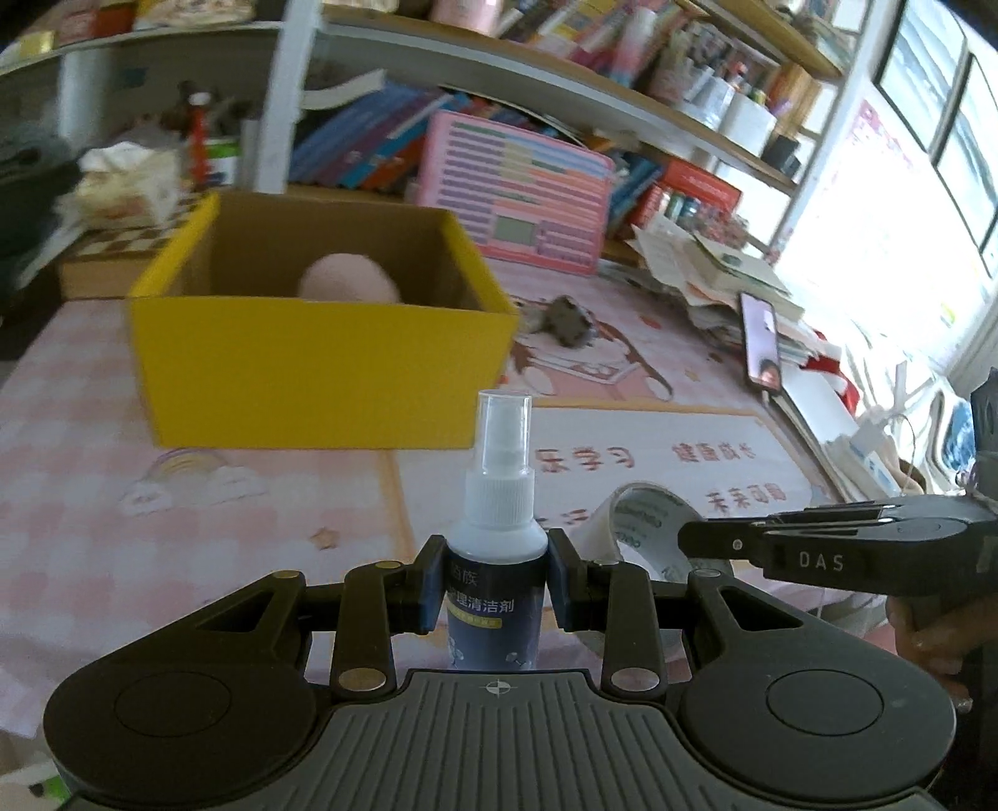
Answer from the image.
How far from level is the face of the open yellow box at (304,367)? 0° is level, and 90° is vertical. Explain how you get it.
Normal (right, down, forward): [0.29, 0.66, -0.69]
Up: [0.29, -0.75, -0.60]
Result: 90°
